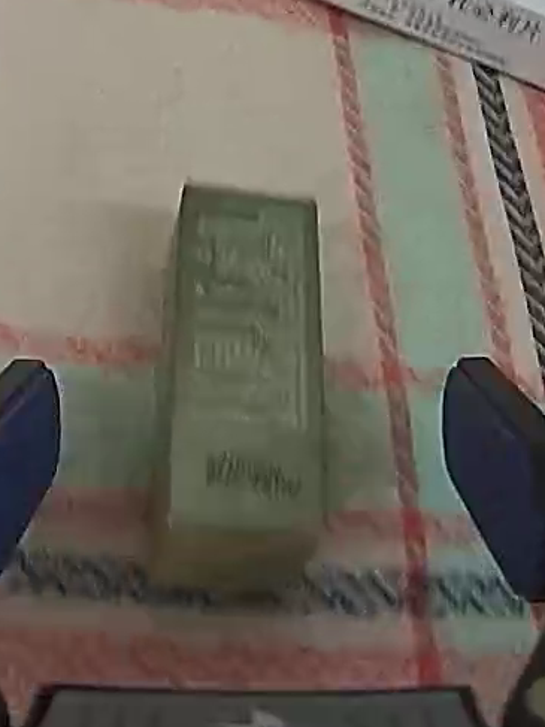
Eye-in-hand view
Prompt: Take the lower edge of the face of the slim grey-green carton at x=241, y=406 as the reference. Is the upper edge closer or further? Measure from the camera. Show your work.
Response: Normal (right, down, forward): (0.17, -0.45, -0.88)
Result: further

